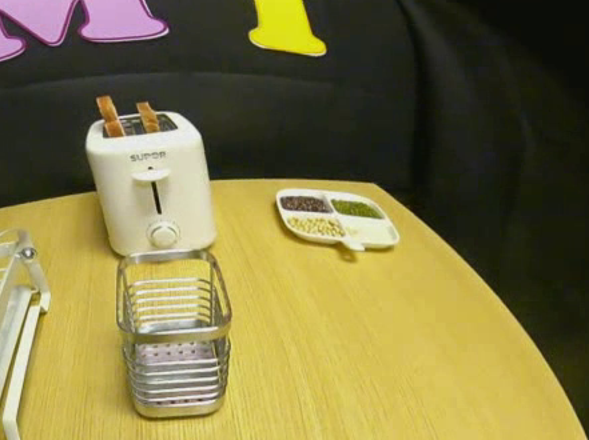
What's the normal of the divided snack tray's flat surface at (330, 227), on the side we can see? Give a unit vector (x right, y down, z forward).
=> x=0.10, y=-0.88, z=-0.46
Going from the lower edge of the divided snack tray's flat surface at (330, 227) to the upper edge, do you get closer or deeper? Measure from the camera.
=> deeper
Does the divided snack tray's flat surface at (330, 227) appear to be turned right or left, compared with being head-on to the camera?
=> right
